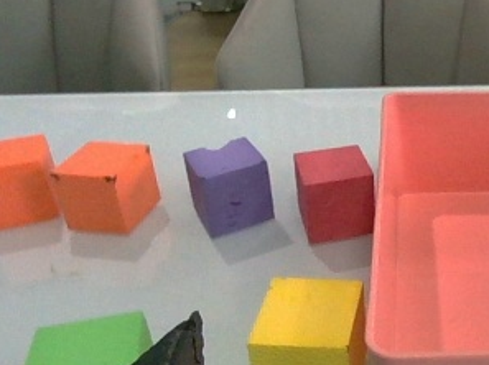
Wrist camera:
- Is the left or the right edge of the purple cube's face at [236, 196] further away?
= Right.
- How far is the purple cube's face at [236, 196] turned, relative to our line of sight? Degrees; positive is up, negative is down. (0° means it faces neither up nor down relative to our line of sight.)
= -30
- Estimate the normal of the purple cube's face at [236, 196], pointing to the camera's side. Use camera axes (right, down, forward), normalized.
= (0.32, 0.46, -0.83)
